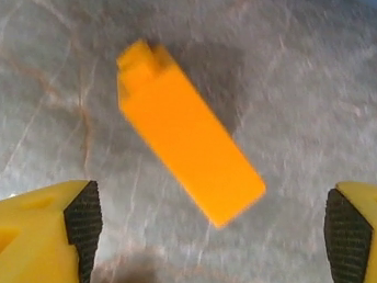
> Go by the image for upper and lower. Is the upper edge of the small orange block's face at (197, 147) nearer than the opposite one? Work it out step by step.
Normal (right, down, forward): (0.17, 0.35, -0.92)
Result: Yes
